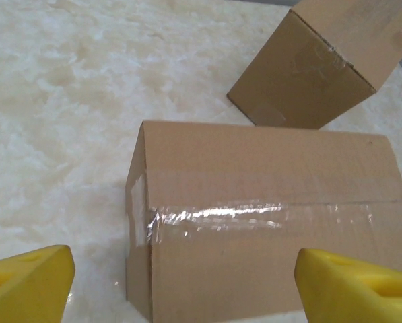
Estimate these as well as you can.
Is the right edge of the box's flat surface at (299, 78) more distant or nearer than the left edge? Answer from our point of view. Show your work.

Normal (right, down, forward): [-0.65, 0.57, -0.51]
Result: Nearer

